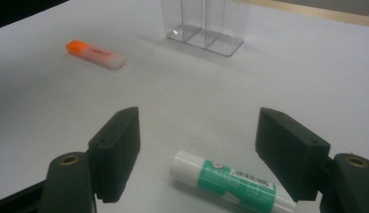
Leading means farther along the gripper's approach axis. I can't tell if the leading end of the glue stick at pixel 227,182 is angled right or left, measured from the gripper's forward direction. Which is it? left
